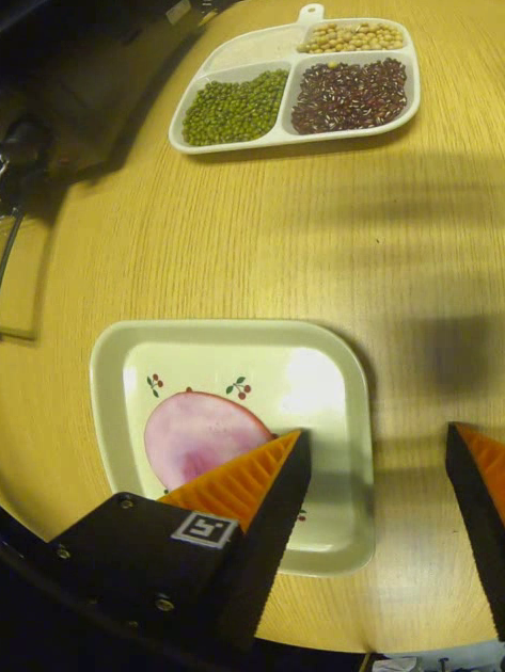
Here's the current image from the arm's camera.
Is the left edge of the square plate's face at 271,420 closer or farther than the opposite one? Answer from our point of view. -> Farther
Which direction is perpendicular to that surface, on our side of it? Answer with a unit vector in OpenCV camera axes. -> [-0.39, -0.03, -0.92]
